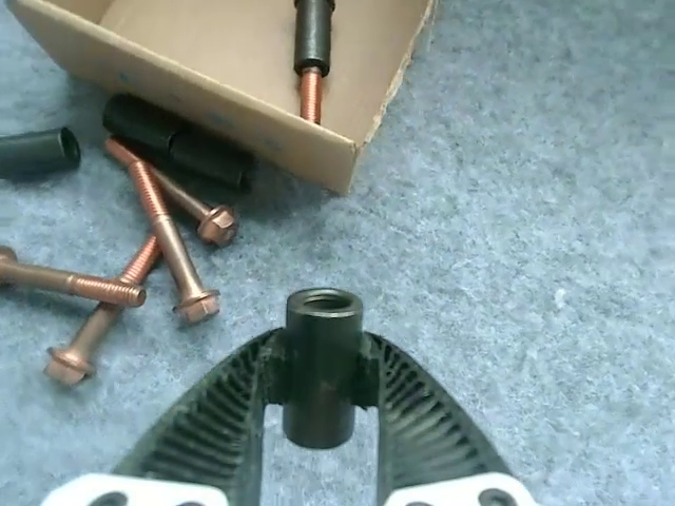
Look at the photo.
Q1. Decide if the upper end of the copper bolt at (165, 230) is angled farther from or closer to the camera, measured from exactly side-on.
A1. Farther from the camera.

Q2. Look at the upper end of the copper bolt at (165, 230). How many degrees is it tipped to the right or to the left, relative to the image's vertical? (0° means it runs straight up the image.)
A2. To the left by 24°.

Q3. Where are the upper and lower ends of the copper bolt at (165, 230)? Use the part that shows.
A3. (123, 134) and (203, 319)

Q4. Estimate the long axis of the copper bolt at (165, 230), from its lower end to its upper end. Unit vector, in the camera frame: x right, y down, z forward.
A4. [-0.44, -0.87, 0.21]

